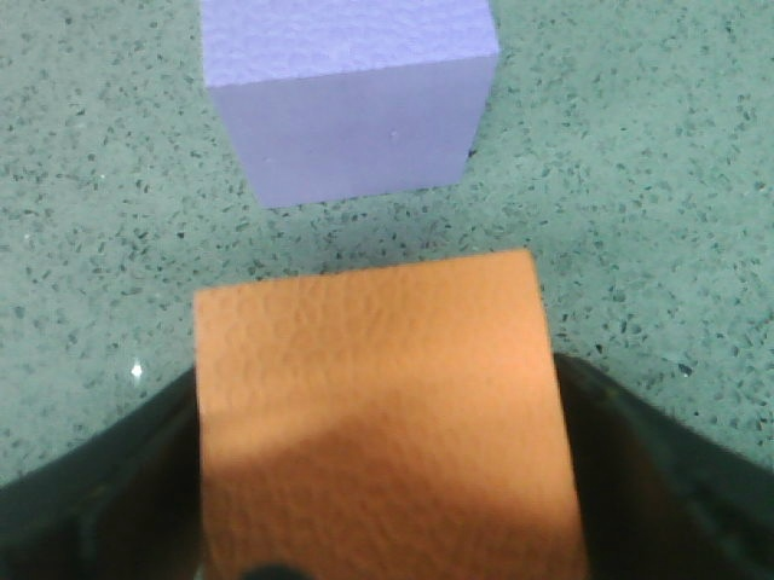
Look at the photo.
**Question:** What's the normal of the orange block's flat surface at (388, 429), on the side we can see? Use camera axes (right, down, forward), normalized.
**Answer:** [0.03, -0.23, -0.97]

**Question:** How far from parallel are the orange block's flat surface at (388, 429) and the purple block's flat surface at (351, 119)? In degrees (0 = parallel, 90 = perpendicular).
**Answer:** 87 degrees.

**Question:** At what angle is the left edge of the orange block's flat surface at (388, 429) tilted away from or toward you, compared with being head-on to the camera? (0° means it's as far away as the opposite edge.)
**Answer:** Toward by 2 degrees.

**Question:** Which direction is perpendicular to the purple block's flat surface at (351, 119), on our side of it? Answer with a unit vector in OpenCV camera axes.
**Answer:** [0.14, 0.95, -0.27]

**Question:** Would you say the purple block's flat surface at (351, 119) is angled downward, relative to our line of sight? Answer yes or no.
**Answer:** Yes.

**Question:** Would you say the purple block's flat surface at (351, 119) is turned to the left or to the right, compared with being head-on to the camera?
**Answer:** Right.

